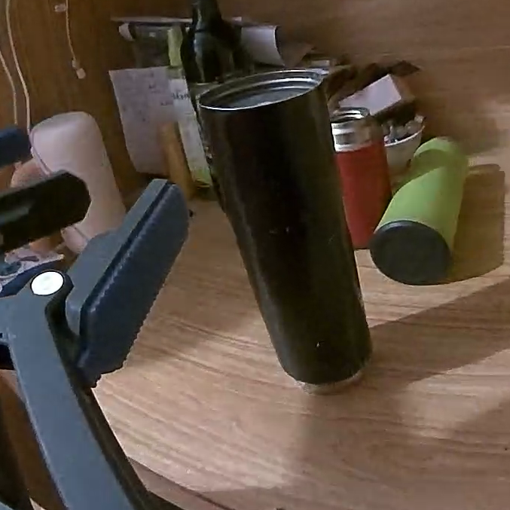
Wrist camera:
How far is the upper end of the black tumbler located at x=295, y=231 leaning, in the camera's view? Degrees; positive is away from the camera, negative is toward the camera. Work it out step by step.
Ends: upper x=257, y=74; lower x=341, y=383
Axis, lower to upper (right, down, forward): (-0.25, -0.80, -0.55)
Result: -36

